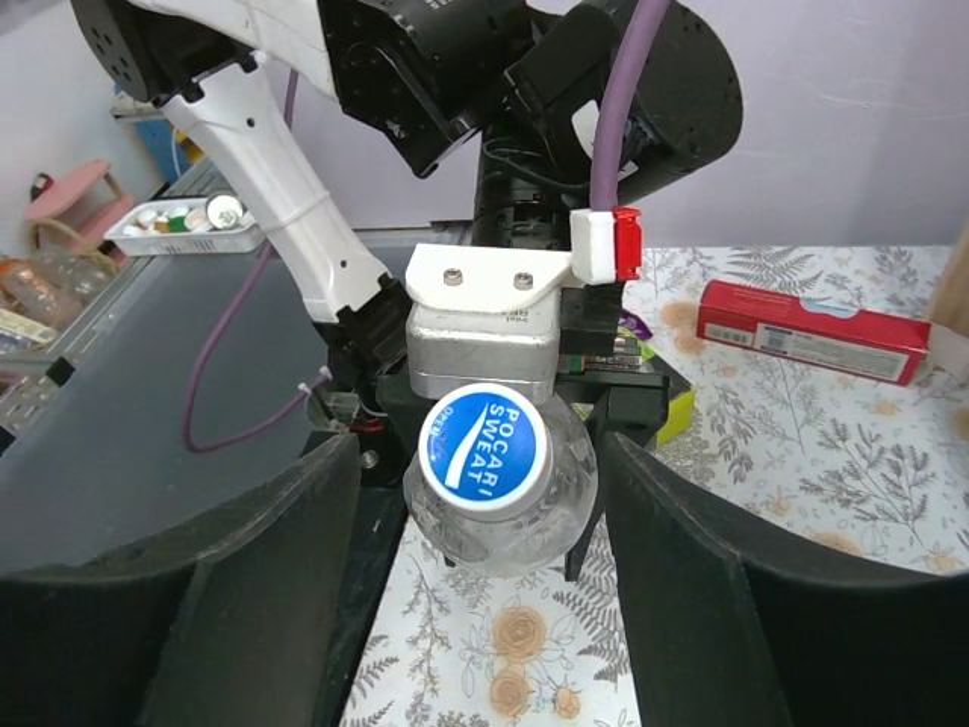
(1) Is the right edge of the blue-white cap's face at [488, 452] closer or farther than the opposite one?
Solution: Closer
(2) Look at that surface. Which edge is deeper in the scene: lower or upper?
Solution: Upper
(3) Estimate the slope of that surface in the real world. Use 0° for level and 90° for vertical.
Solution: 20 degrees
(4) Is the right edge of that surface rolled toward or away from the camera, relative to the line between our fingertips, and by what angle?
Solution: 9 degrees toward
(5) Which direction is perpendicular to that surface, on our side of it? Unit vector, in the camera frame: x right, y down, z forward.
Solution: (-0.16, -0.39, -0.91)
